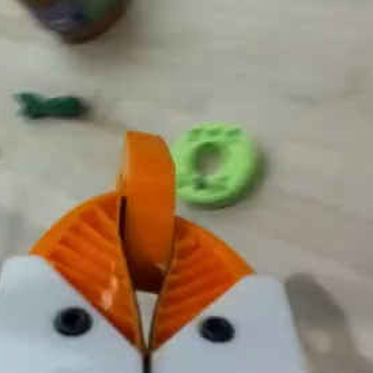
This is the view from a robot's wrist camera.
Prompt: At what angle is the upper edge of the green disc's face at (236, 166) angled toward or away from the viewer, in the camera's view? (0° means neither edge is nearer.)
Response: 30 deg away from the viewer

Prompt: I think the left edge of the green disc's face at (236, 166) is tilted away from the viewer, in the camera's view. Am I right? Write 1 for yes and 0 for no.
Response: 1

